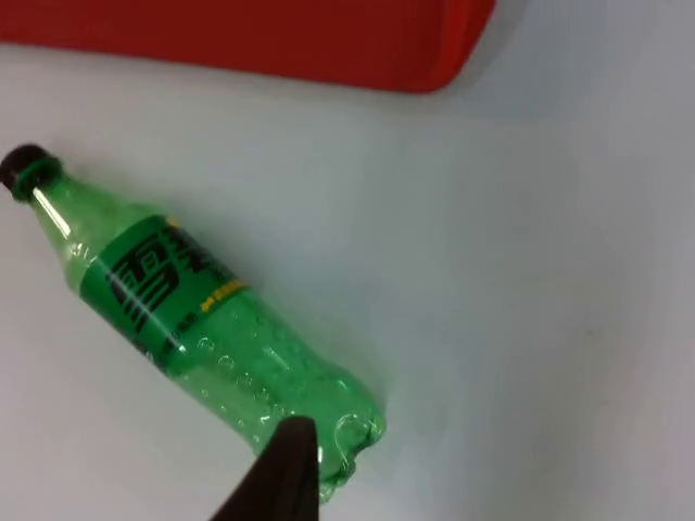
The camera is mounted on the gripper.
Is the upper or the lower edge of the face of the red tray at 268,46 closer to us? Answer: Lower
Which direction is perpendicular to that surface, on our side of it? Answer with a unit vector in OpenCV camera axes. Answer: [-0.06, -0.22, -0.97]
